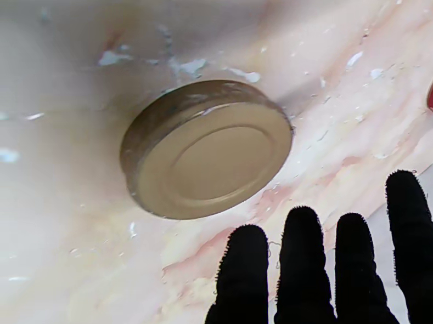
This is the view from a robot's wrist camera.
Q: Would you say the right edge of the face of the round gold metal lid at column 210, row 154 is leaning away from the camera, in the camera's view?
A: Yes
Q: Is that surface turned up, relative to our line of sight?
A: No
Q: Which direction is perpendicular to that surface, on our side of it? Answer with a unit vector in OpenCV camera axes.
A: (0.44, 0.64, -0.63)
